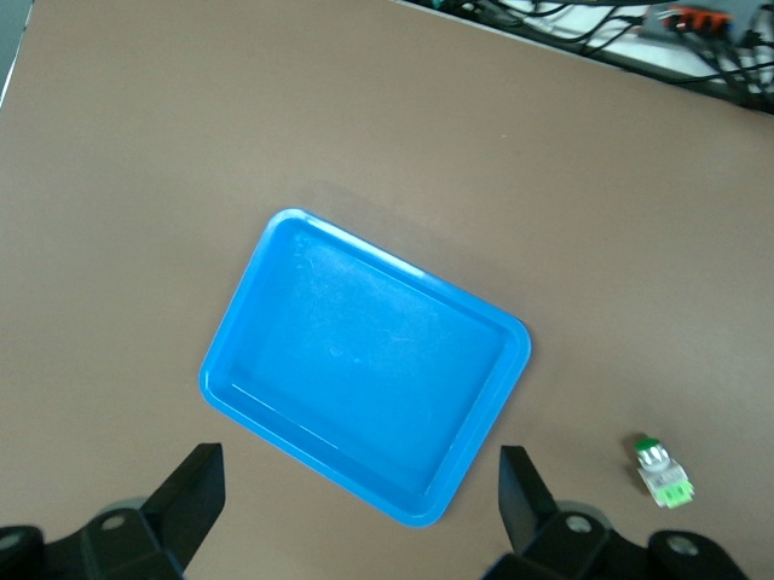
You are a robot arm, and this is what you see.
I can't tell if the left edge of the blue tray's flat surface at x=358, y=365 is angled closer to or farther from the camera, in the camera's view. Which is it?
farther

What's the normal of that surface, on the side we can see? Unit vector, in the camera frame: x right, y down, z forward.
x=-0.20, y=0.00, z=-0.98

